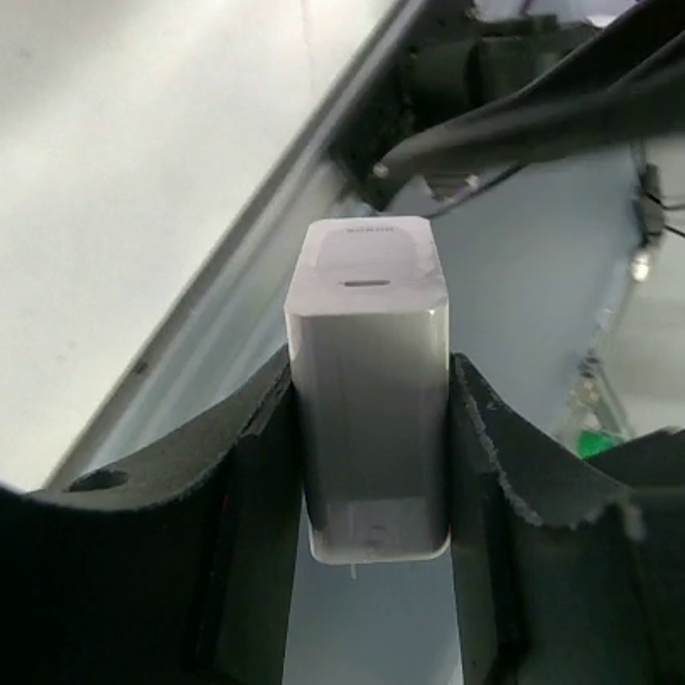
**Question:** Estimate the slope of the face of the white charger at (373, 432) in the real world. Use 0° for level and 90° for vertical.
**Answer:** 48 degrees

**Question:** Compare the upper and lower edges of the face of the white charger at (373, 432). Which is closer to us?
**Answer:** the upper edge

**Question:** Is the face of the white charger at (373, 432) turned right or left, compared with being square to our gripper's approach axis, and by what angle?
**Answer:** 5 degrees right

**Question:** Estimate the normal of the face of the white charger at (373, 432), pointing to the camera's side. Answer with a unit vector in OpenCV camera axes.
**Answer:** (-0.02, 0.44, -0.90)

